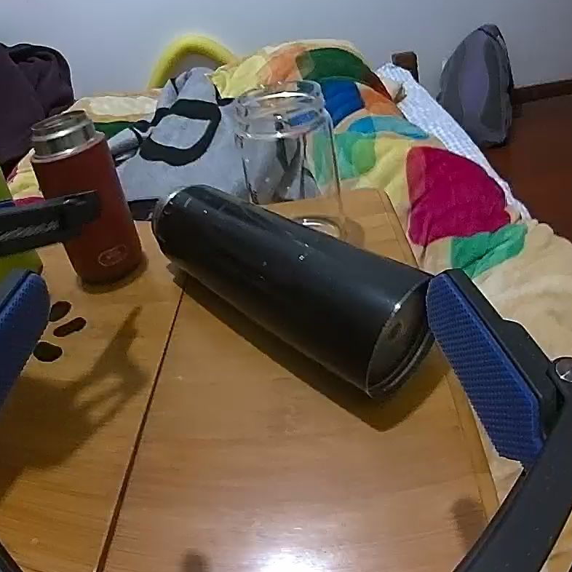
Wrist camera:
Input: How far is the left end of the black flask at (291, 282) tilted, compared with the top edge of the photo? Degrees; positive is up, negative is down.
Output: 30
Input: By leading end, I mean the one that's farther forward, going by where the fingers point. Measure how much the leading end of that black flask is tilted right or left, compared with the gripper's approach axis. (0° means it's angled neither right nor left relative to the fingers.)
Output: 35 degrees left
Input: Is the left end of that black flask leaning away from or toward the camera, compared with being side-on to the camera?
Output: away from the camera
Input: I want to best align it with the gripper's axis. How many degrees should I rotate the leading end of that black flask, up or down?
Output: turn it 2 degrees up
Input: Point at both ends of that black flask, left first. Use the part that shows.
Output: (159, 200) and (426, 357)
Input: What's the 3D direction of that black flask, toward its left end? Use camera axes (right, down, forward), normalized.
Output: (-0.66, -0.41, 0.63)
